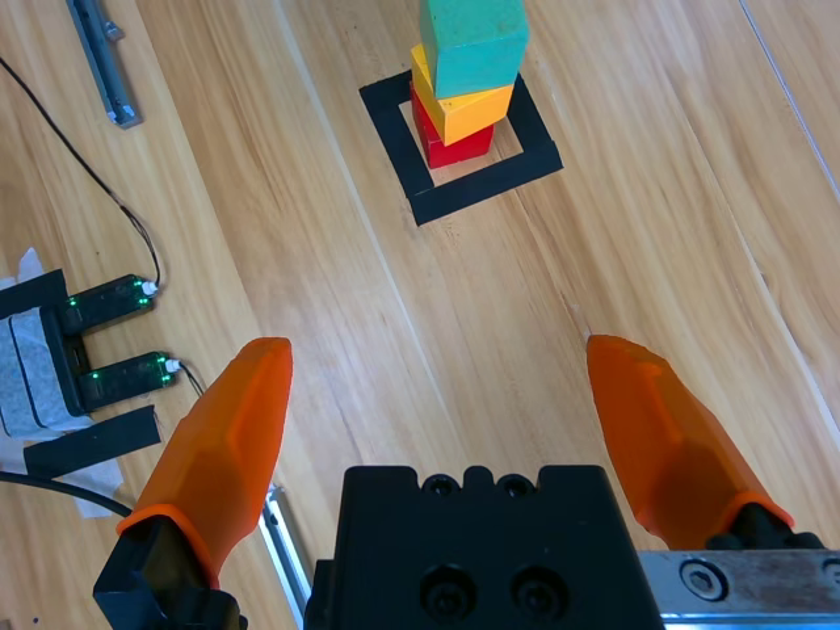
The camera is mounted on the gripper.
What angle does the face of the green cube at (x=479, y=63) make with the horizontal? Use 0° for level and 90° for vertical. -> 89°.
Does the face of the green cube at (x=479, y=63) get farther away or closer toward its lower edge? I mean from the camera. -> Farther away.
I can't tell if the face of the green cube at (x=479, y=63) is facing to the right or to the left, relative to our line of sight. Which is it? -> To the right.
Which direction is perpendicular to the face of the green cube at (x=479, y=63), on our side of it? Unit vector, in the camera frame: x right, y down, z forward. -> (0.22, 0.97, -0.12)
